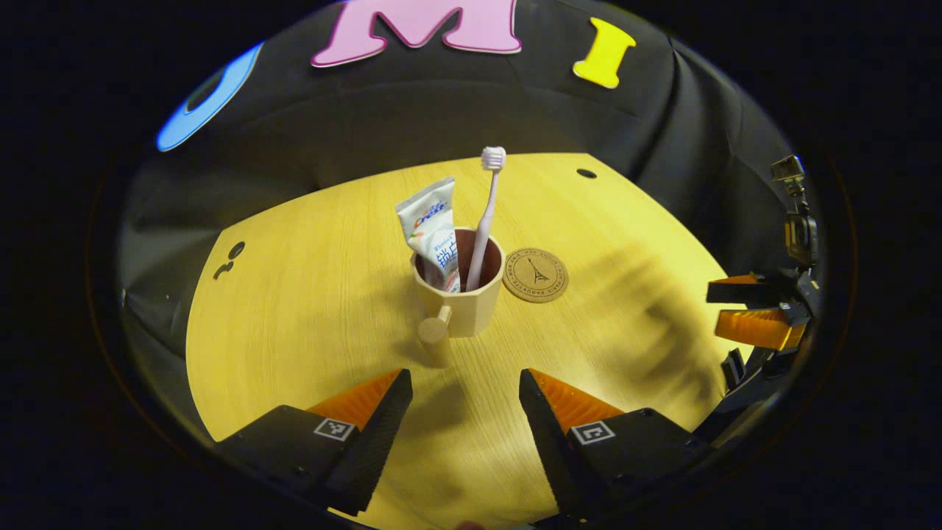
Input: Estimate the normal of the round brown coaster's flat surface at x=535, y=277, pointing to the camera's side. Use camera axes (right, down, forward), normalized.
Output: x=0.04, y=-0.59, z=-0.80
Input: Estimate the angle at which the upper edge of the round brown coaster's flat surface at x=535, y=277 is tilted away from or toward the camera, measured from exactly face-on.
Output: 34 degrees away from the camera
